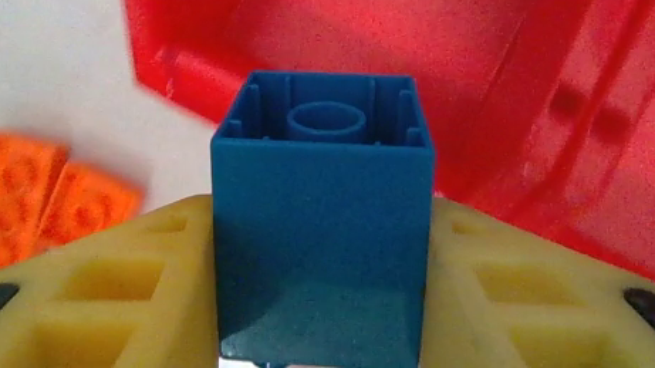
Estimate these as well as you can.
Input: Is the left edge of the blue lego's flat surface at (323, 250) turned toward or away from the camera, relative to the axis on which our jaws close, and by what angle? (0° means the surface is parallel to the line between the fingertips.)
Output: away by 5 deg
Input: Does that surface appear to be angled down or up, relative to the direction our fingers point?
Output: up
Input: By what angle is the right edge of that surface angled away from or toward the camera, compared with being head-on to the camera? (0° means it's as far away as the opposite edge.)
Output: toward by 5 deg
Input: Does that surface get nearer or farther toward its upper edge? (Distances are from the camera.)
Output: nearer
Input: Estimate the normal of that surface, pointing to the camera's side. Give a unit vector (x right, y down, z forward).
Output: [-0.07, 0.46, -0.88]
